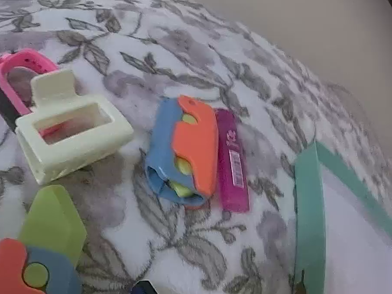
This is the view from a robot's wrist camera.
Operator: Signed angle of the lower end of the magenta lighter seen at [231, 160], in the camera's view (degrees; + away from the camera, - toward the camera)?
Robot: -38
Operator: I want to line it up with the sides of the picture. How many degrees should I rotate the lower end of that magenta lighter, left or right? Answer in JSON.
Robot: {"turn": "left", "degrees": 6}
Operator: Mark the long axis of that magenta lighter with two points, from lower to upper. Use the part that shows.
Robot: [234, 212] and [223, 108]
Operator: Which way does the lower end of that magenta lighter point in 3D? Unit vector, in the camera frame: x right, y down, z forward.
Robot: [0.01, 0.77, -0.63]
